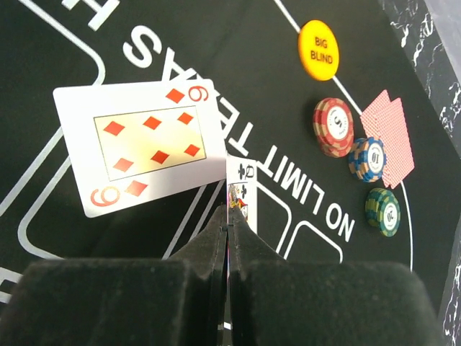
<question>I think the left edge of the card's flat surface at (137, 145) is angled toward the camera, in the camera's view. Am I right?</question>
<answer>Yes.</answer>
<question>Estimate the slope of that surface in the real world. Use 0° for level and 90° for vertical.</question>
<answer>0 degrees.</answer>
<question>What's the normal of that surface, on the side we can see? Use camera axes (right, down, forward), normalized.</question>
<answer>x=0.57, y=-0.01, z=-0.82</answer>
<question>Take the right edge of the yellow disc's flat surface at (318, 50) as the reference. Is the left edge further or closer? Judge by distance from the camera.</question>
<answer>Closer.</answer>
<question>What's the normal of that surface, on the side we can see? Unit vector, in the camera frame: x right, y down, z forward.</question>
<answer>x=0.55, y=-0.02, z=-0.83</answer>
